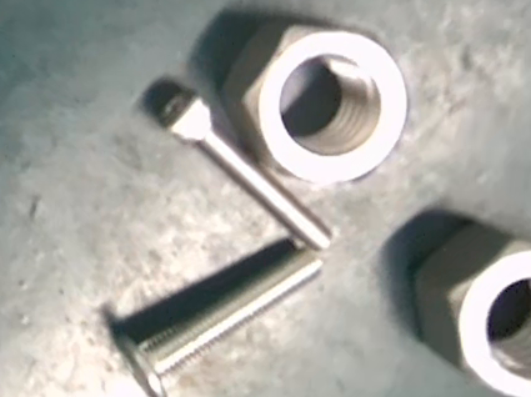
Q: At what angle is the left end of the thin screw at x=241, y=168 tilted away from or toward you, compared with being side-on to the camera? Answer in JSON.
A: {"direction": "toward", "degrees": 29}
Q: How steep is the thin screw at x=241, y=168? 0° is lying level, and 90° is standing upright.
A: 2°
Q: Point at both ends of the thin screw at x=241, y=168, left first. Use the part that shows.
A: x=163, y=96 and x=327, y=247
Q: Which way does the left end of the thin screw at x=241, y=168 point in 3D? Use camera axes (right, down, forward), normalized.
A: [-0.63, -0.59, -0.50]
